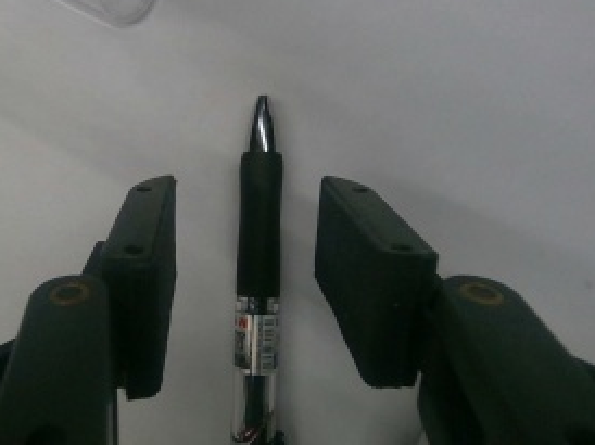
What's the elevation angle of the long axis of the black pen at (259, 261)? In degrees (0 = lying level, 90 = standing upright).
1 degree
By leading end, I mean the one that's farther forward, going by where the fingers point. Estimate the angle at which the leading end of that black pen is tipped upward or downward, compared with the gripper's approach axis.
69 degrees upward
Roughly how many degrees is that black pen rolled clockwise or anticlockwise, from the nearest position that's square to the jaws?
2 degrees clockwise
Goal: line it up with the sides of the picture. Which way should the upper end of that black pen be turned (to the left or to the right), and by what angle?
Turn it 2 degrees to the left
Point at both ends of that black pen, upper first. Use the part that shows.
(265, 96) and (252, 443)
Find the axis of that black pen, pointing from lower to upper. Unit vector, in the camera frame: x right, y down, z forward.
x=0.04, y=-1.00, z=-0.02
